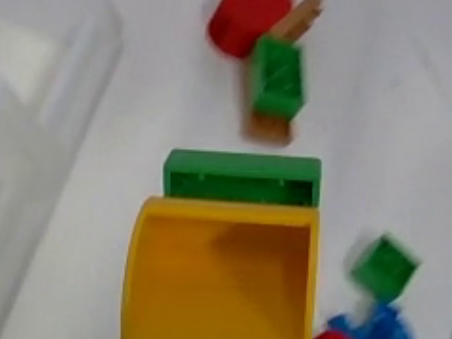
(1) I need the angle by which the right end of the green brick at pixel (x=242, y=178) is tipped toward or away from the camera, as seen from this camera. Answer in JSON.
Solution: {"direction": "toward", "degrees": 4}
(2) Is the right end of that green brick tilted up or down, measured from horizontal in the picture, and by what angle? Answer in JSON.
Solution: {"direction": "down", "degrees": 5}
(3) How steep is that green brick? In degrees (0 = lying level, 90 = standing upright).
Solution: 25 degrees
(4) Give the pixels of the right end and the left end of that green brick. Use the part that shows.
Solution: (x=320, y=185) and (x=164, y=170)
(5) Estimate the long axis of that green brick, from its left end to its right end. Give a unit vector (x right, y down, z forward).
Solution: [0.99, 0.09, -0.10]
